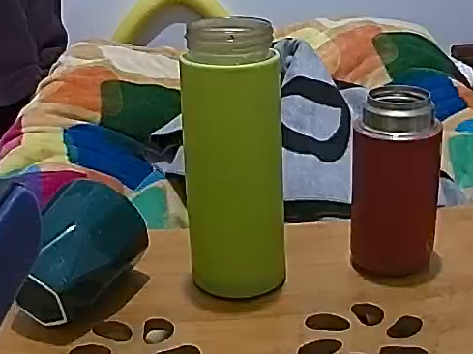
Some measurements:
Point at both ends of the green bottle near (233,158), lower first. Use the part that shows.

(241,298) and (227,18)

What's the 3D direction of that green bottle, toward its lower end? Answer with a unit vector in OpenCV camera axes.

[0.04, 0.91, 0.40]

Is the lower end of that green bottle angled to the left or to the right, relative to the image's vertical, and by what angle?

to the right by 3 deg

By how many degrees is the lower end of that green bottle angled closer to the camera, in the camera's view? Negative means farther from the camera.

-23

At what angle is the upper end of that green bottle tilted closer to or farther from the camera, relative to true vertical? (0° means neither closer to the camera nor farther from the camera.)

farther from the camera by 1 deg

